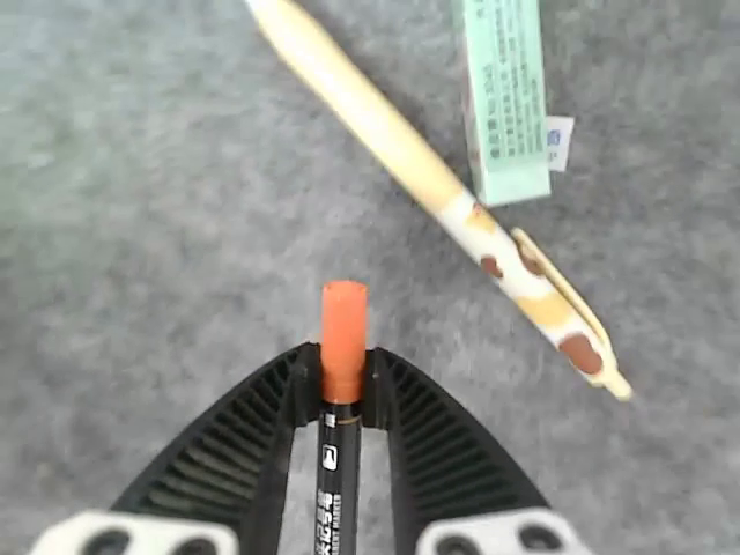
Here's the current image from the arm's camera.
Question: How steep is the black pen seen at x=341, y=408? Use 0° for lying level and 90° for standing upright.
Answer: 14 degrees.

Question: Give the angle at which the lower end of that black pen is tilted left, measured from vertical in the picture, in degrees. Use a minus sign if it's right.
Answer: 3

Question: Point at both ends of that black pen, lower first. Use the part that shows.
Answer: x=334, y=554 and x=347, y=281

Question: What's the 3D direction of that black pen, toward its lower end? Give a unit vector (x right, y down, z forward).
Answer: [-0.05, 1.00, 0.06]

